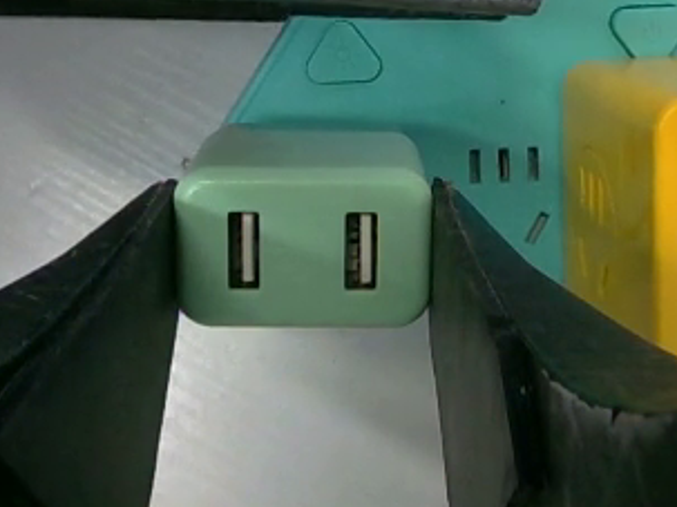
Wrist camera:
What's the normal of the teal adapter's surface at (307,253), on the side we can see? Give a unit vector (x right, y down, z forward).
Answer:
x=0.01, y=0.29, z=-0.96
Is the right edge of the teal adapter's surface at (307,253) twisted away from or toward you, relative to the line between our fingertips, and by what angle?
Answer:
Away by 1°.
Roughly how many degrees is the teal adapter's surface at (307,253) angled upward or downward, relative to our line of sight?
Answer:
Down by 17°.
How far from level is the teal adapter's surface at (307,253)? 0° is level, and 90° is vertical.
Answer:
14°.
